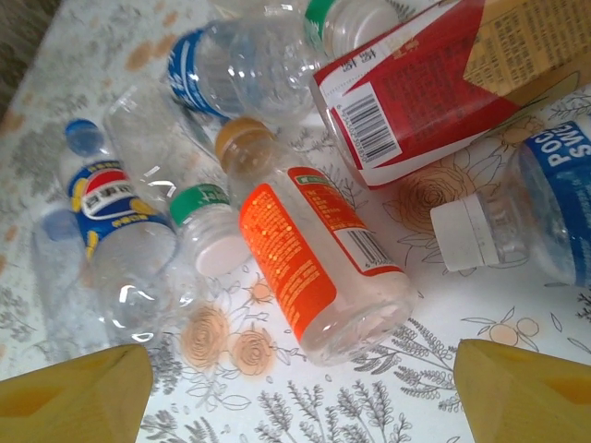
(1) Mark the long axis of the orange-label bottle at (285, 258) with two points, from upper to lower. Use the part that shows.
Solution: (248, 191) and (322, 327)
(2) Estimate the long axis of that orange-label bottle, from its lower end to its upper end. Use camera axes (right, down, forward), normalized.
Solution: x=-0.43, y=-0.70, z=0.57
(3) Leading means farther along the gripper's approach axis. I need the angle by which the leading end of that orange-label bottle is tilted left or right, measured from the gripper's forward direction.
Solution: Left by 27 degrees
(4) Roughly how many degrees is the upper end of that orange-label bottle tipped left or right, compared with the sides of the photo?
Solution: Left by 28 degrees
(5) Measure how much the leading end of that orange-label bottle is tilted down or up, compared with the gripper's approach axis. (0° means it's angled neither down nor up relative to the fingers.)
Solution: Up by 26 degrees
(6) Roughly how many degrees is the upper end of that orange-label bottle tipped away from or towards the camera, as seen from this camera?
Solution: Away from the camera by 32 degrees
